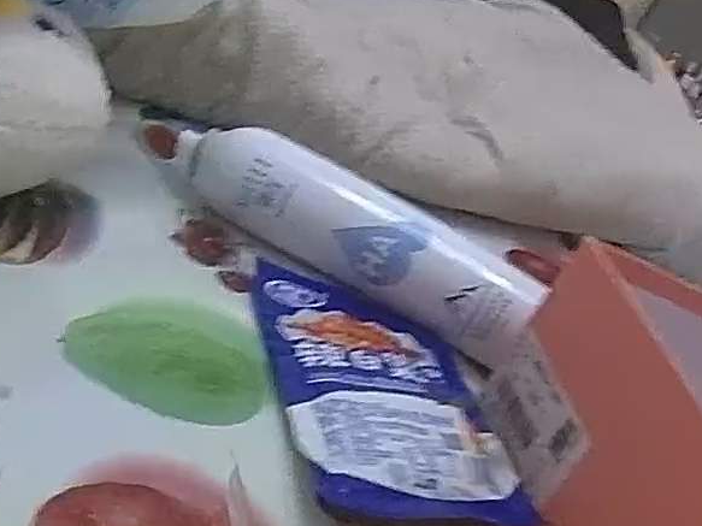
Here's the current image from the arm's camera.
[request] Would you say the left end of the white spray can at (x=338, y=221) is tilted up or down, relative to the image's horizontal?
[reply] up
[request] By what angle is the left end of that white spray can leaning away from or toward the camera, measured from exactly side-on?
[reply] 7 degrees away
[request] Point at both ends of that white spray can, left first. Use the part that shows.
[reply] (x=145, y=124) and (x=525, y=330)
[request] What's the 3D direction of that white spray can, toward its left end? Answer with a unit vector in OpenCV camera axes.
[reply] (-0.87, -0.49, 0.09)
